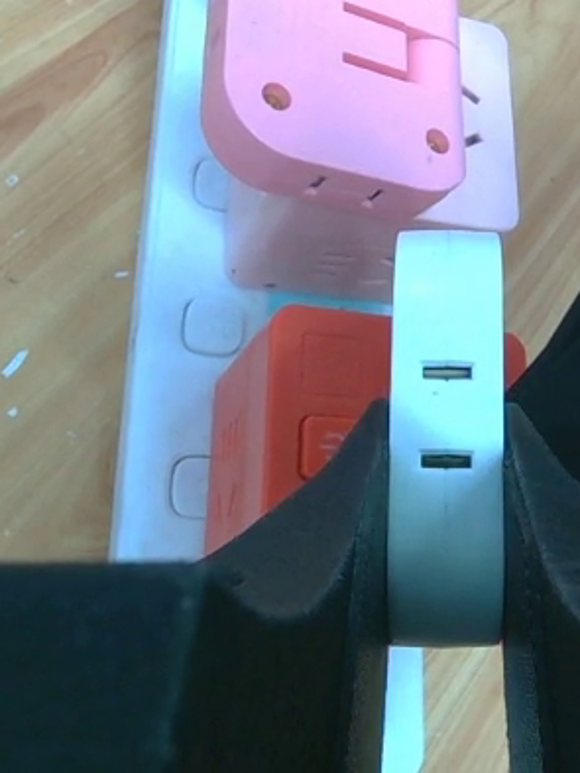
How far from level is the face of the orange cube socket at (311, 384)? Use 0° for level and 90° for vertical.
3°
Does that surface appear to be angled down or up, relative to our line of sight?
up
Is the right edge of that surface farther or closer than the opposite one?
farther
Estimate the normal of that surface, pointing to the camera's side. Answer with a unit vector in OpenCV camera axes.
x=0.29, y=-0.19, z=-0.94
